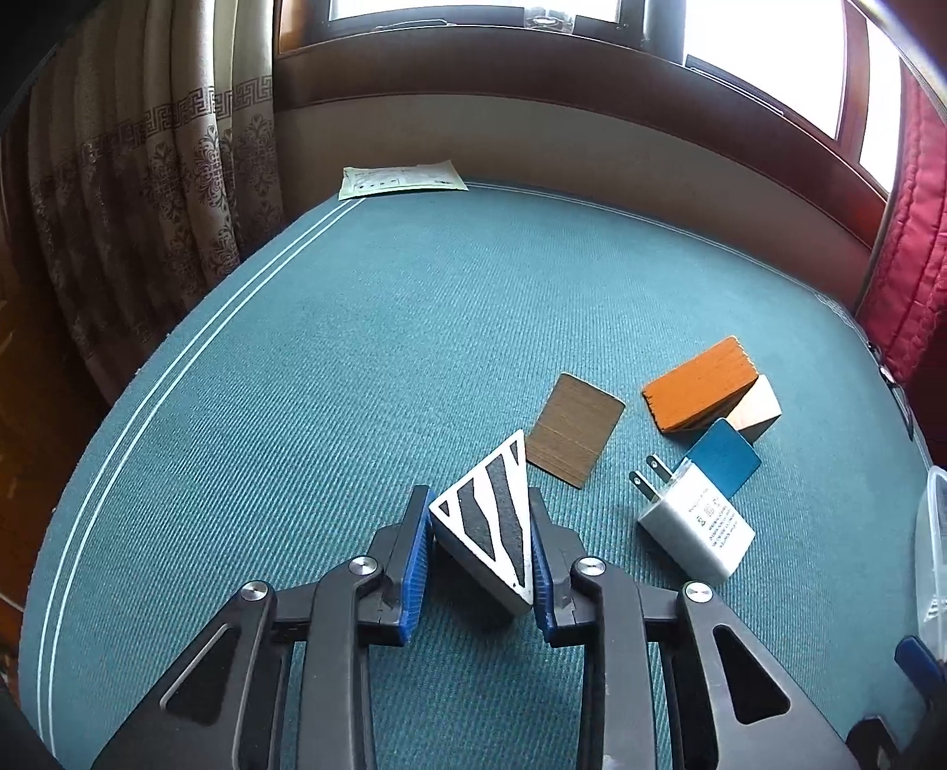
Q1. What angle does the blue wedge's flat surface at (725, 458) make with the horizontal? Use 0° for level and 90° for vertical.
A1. 43 degrees

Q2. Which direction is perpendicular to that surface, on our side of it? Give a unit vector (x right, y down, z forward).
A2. [-0.51, -0.23, -0.83]

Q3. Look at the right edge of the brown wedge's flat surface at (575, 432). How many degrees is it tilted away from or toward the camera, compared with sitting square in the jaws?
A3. 19 degrees toward

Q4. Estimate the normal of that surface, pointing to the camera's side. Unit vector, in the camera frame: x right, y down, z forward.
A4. [-0.32, -0.05, -0.95]

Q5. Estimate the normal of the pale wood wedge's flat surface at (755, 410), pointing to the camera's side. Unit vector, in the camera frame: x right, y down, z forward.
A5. [-0.61, -0.58, -0.54]

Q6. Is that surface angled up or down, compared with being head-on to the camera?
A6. up

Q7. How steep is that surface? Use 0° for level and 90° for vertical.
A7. 42 degrees

